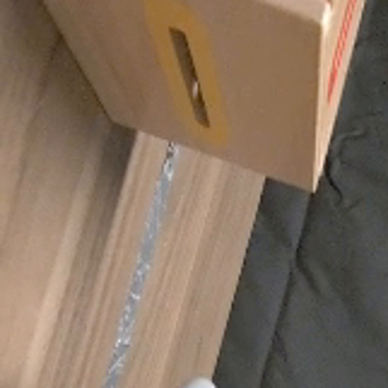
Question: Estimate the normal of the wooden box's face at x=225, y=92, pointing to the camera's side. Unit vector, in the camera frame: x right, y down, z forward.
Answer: (-0.34, 0.87, -0.36)

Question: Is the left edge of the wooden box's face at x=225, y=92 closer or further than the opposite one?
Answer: further

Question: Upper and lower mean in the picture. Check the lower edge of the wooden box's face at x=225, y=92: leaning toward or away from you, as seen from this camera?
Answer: away

